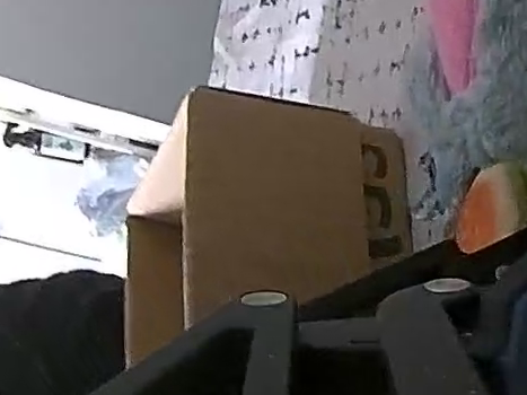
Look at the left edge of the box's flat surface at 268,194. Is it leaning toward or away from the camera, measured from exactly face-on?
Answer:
toward
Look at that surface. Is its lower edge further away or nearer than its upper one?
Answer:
nearer
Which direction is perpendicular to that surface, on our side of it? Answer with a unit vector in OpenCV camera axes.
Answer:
x=0.27, y=-0.35, z=-0.90
